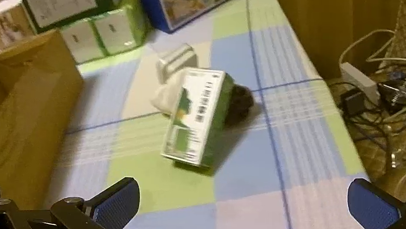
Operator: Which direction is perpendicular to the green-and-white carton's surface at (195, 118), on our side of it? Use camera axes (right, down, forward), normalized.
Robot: x=-0.46, y=-0.30, z=-0.84
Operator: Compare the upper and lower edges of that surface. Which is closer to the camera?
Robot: lower
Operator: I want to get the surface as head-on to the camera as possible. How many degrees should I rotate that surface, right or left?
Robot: turn it right by 30°
